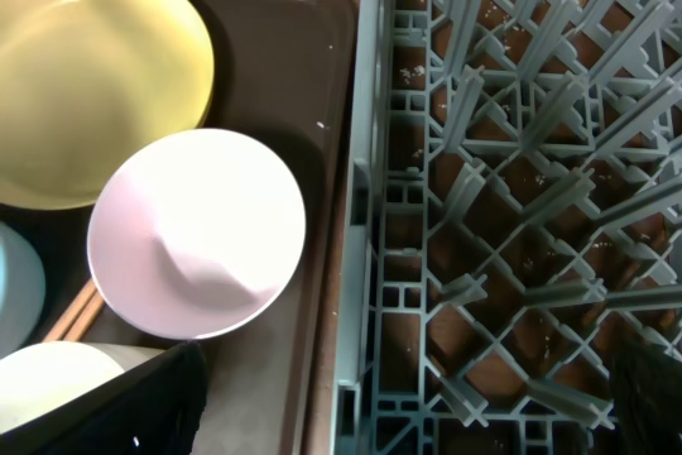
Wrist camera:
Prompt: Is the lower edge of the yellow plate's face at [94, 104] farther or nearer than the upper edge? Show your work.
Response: Normal (right, down, forward): (-0.11, -0.21, -0.97)
Result: nearer

